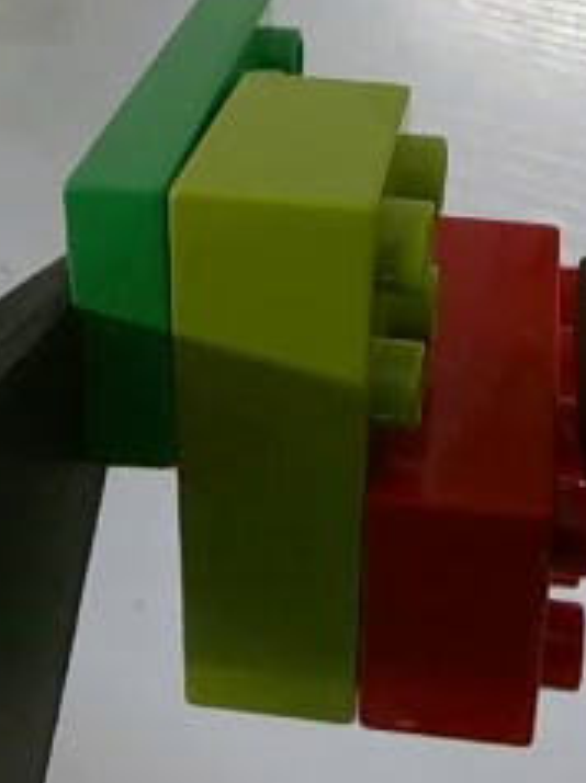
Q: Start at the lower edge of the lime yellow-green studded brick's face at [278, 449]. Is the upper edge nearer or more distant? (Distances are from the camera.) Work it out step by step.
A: Normal (right, down, forward): (-0.20, 0.48, -0.86)
Result: nearer
